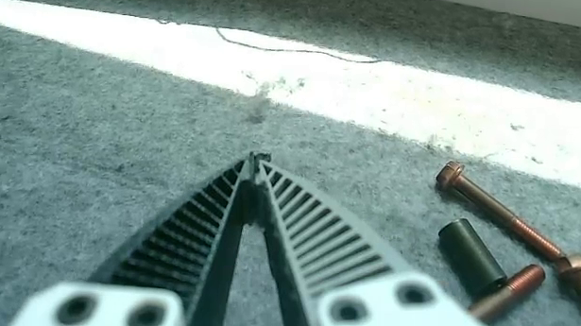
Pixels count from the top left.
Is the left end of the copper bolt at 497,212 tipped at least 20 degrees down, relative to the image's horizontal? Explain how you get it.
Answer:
Ends: left 441,170; right 560,259
Result: no
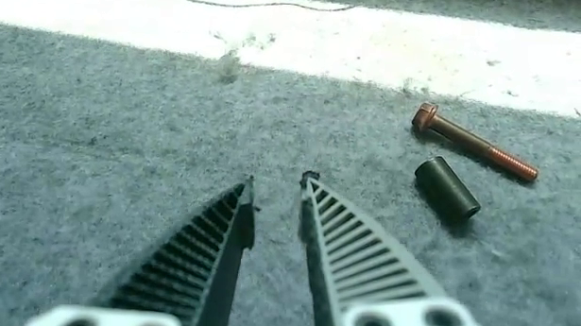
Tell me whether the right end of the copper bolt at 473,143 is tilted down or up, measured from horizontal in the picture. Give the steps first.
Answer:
Ends: right 536,177; left 416,112
Result: down
